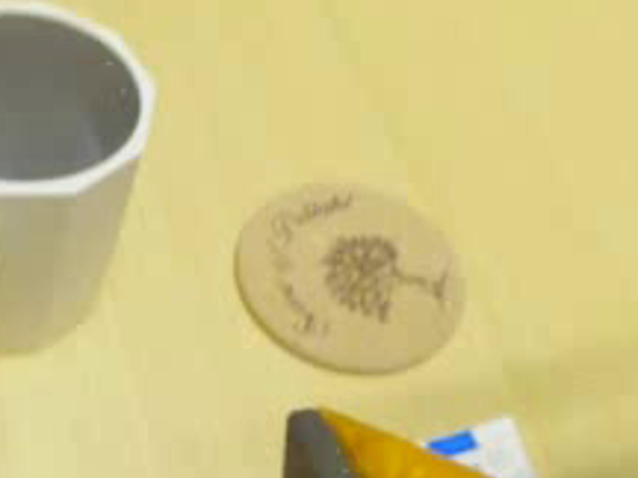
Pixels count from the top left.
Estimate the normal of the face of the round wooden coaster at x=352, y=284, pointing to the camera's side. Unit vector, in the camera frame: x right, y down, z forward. x=0.28, y=-0.58, z=-0.77
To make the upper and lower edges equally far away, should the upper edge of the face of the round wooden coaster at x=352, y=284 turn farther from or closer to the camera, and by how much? Turn it closer to the camera by 34 deg.
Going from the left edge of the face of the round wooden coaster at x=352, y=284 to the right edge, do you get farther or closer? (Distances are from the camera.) Farther.
